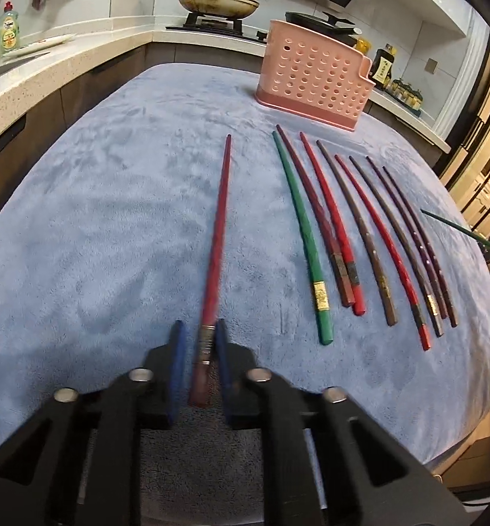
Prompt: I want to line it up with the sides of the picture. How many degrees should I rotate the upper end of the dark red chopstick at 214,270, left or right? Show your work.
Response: Ends: upper 228,134; lower 196,406
Result: turn it 7° left

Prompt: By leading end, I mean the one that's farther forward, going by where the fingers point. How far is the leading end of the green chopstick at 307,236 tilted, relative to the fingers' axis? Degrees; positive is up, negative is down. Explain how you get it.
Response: Ends: upper 274,131; lower 326,344
Axis, lower to upper (right, down, forward): [-0.03, -0.83, 0.55]
Fingers: [-0.18, -0.27, 0.95]
Result: 41

